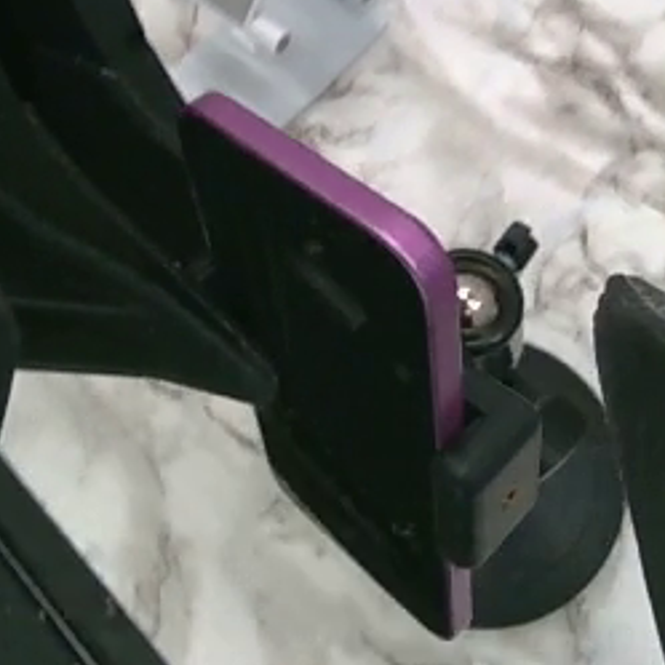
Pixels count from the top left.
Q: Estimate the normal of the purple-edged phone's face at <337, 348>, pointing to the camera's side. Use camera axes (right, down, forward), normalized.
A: [-0.72, 0.58, -0.38]
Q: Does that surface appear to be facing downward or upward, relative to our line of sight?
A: Down.
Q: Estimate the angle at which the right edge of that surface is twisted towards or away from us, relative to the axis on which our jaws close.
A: Towards by 46 degrees.
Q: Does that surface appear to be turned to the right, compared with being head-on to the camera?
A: No.
